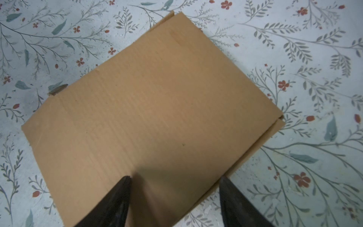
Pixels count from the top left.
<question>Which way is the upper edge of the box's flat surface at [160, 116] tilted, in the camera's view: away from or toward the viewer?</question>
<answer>Away from the viewer</answer>
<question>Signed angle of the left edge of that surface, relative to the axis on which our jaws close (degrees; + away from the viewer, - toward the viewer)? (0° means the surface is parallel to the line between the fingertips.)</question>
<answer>2</answer>
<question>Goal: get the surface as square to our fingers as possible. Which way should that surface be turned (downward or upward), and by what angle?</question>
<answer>Turn it 43° downward</answer>
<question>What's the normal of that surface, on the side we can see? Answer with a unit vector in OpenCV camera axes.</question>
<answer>(0.02, -0.25, -0.97)</answer>
